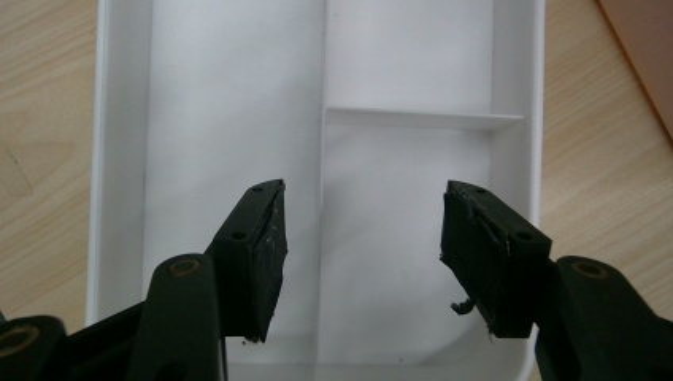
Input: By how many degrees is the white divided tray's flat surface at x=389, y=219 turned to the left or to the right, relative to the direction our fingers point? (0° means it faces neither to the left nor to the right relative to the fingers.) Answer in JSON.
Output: {"direction": "right", "degrees": 3}
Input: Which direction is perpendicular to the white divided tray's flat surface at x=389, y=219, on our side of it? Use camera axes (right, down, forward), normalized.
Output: (0.06, -0.02, -1.00)
